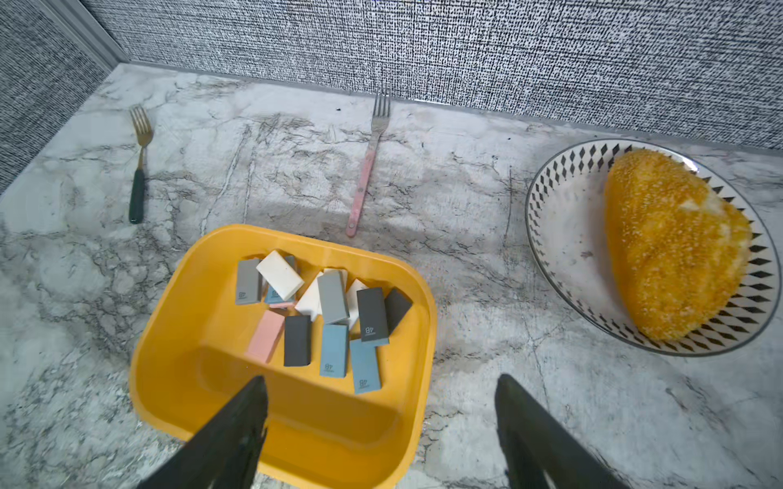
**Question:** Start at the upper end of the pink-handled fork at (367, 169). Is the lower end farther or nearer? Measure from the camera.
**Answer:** nearer

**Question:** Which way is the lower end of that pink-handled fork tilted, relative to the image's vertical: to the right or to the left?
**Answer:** left

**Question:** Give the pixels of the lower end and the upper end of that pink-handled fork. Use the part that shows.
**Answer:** (349, 237) and (387, 93)

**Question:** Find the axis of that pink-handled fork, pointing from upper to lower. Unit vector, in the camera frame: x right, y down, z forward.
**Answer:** [-0.18, 0.89, -0.42]

